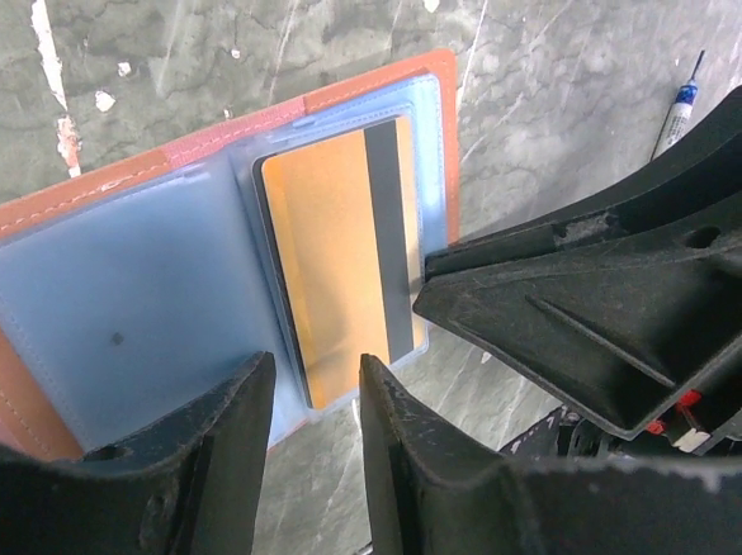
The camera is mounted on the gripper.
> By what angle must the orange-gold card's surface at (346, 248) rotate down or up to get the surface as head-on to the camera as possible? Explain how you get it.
Normal (right, down, forward): x=0.66, y=0.28, z=-0.70
Result: turn it up by 18°
